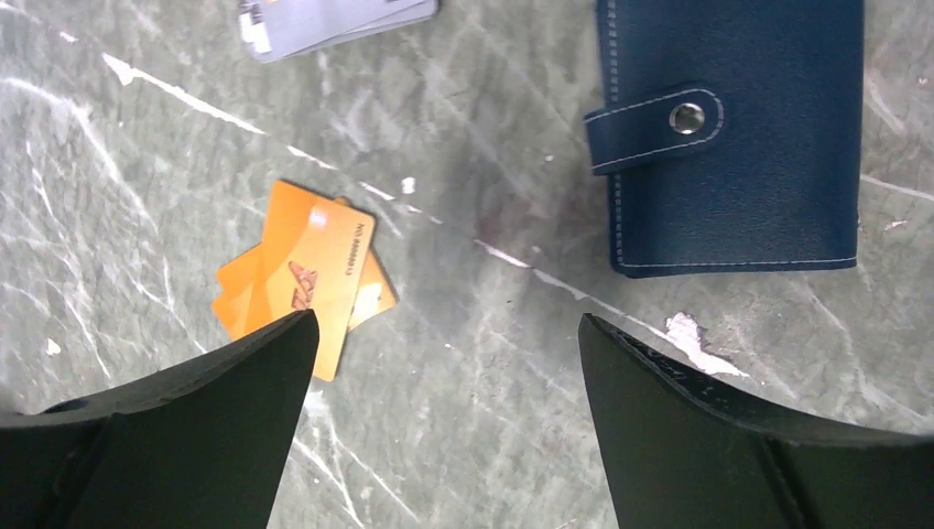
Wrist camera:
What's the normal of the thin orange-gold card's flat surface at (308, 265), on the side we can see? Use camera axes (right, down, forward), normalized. x=-0.29, y=0.18, z=-0.94
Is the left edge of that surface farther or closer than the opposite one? farther
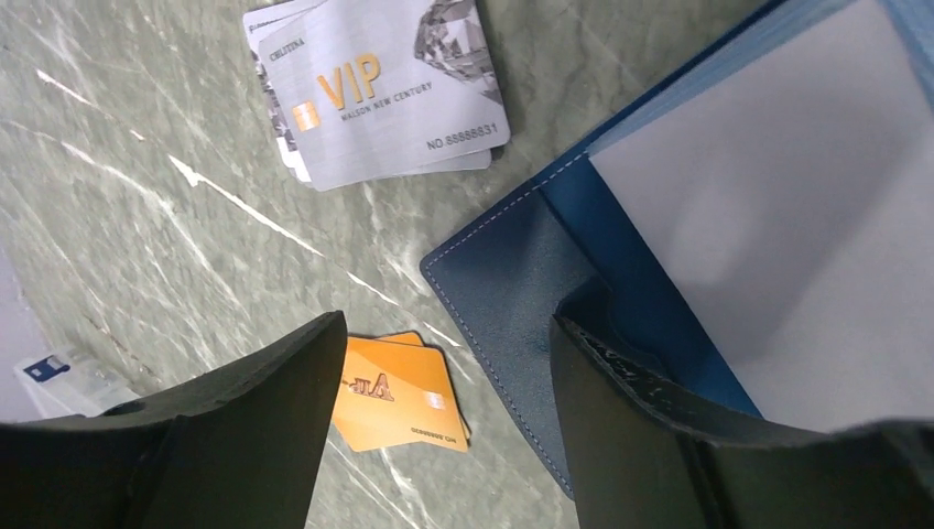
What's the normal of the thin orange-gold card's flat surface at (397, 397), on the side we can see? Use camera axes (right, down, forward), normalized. x=-0.50, y=0.42, z=-0.76
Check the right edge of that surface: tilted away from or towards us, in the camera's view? towards
